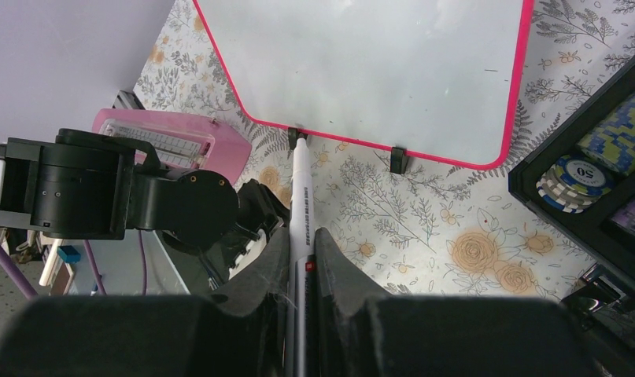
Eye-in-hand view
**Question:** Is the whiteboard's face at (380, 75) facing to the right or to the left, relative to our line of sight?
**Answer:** Left.

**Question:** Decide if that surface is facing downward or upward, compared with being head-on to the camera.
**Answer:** Down.

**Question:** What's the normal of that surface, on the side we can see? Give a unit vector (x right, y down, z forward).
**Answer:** [-0.57, 0.66, -0.49]

